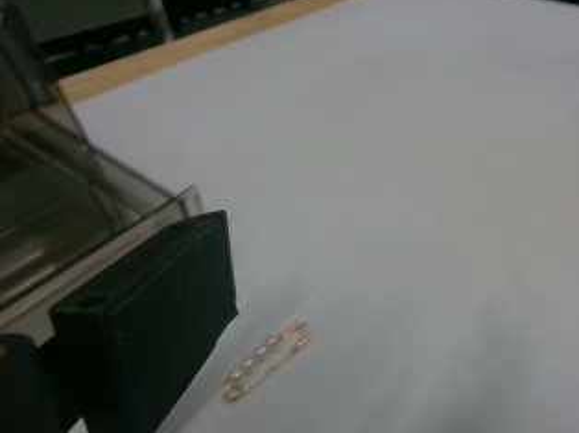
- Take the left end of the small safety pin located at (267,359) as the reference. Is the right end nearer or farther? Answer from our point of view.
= Farther
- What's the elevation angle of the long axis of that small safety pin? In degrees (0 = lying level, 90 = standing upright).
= 0 degrees
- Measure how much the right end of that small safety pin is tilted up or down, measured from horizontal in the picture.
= Up by 39 degrees
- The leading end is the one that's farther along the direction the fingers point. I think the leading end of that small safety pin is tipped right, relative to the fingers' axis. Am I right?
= Yes
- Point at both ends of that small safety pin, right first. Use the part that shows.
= (308,325) and (222,396)
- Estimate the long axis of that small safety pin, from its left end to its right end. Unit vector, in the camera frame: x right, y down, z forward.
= (0.79, -0.49, 0.37)
